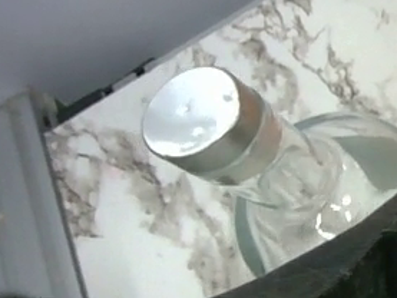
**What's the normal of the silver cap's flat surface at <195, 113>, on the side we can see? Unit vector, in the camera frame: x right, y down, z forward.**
[-0.51, -0.39, -0.77]

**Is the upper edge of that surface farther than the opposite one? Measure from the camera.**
Yes

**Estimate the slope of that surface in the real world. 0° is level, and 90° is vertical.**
5°

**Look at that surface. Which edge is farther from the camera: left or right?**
The left edge

